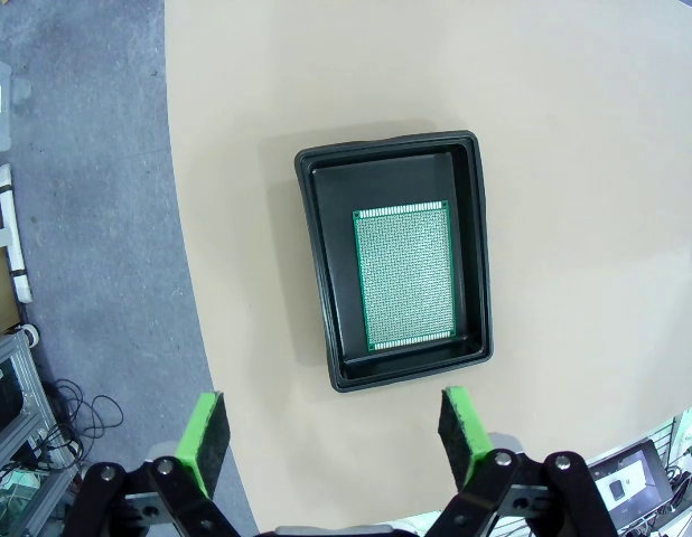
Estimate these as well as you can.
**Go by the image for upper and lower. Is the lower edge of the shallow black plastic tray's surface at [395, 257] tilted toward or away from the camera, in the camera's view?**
Away

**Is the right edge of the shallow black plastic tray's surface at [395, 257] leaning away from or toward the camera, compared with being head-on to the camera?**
Away

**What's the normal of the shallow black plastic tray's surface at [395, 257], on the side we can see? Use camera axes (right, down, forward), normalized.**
(0.13, 0.21, -0.97)

